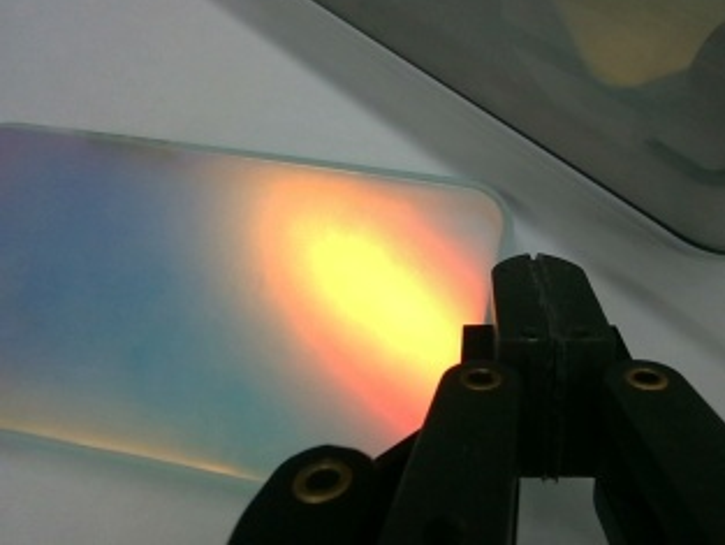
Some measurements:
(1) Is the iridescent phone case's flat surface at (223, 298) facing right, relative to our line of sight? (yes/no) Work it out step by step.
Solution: Normal (right, down, forward): x=-0.25, y=-0.41, z=-0.88
Result: No.
